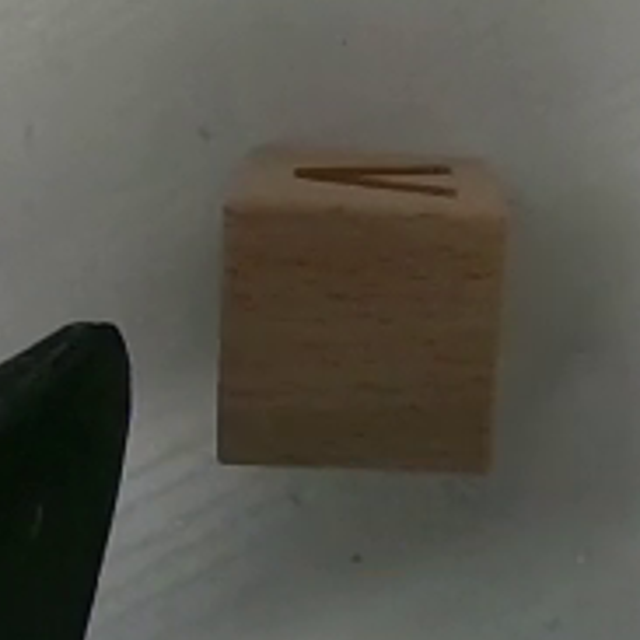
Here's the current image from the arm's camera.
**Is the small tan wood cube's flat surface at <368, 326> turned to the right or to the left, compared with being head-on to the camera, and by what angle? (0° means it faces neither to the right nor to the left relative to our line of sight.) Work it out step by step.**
Normal (right, down, forward): (-0.06, 0.33, -0.94)
Result: to the left by 1°

